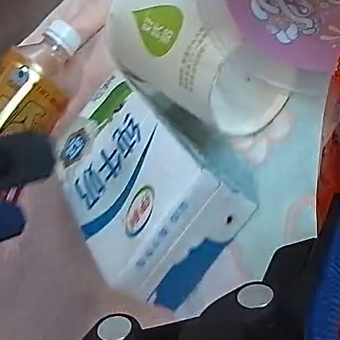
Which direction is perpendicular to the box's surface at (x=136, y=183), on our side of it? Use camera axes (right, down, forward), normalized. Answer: (-0.66, -0.41, -0.63)
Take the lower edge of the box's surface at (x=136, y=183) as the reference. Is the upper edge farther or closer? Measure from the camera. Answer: farther
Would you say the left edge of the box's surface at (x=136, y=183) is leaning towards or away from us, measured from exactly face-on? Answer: away
